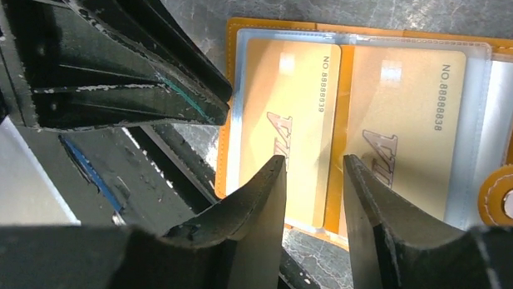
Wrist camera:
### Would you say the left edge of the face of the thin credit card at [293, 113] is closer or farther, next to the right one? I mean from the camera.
Farther.

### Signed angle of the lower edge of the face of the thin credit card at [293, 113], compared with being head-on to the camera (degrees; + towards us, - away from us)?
-5

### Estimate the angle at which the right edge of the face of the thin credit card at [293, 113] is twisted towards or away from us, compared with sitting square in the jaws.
33 deg towards us.

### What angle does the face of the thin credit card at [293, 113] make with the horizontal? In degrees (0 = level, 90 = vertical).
2 deg.

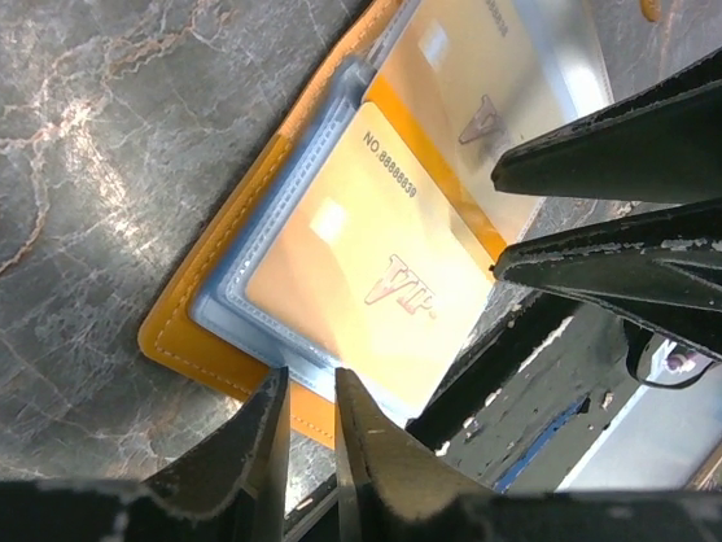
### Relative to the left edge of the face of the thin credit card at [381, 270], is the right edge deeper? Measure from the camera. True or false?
True.

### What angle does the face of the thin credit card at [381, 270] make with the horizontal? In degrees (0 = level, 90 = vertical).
2 deg.

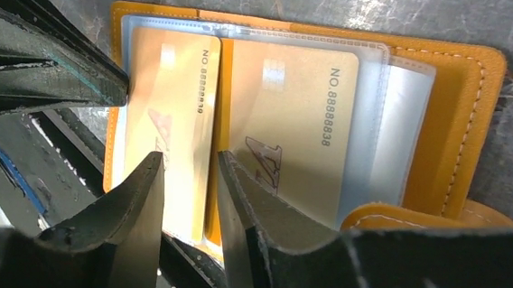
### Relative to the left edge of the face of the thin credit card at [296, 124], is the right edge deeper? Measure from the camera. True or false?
False.

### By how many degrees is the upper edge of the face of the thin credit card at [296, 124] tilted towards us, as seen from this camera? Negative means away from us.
10

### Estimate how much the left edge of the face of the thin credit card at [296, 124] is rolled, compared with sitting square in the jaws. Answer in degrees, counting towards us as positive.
-44

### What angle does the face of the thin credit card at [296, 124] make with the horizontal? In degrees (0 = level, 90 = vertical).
2 deg.

